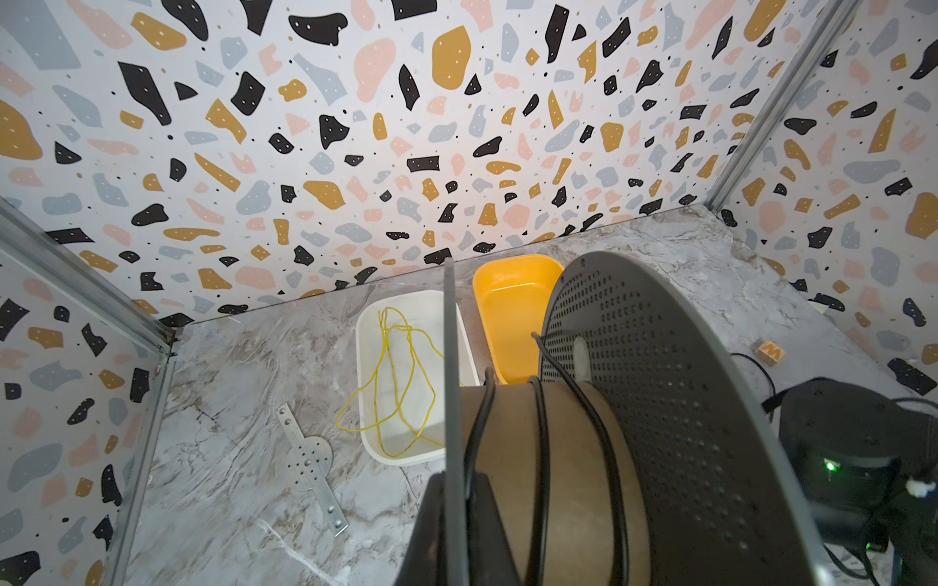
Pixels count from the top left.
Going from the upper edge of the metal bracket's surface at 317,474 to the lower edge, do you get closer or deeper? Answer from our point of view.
Closer
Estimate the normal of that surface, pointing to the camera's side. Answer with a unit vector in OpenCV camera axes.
[0.03, -0.62, -0.78]
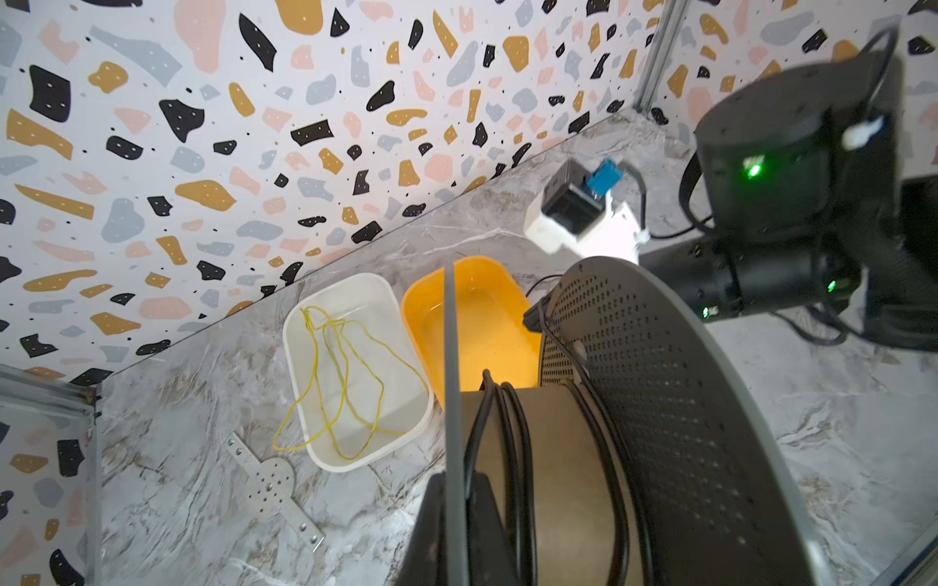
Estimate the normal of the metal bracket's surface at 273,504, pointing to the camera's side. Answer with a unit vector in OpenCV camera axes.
[-0.05, -0.50, -0.87]
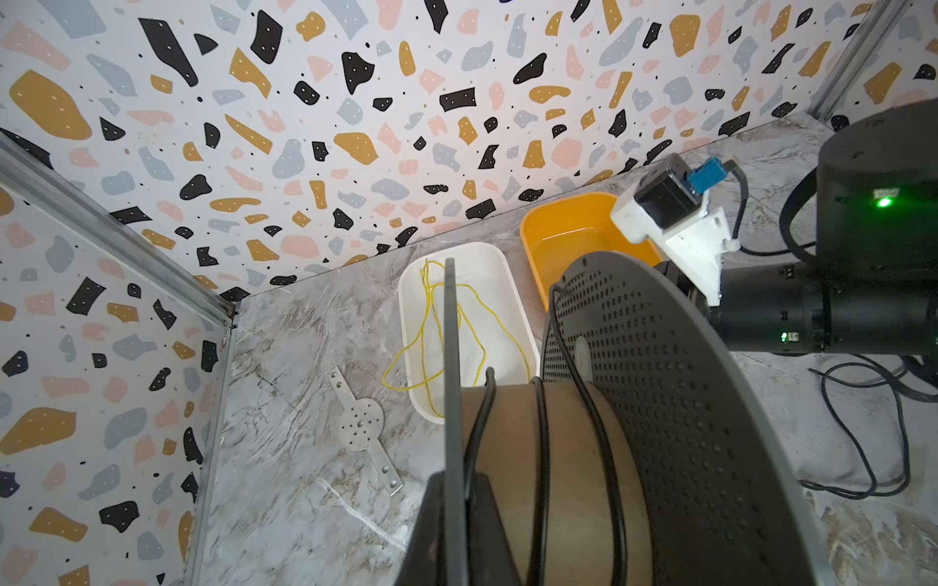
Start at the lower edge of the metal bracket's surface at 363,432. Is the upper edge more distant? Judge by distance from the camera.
Yes
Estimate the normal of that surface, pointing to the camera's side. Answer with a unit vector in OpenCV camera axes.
[-0.15, -0.56, -0.81]
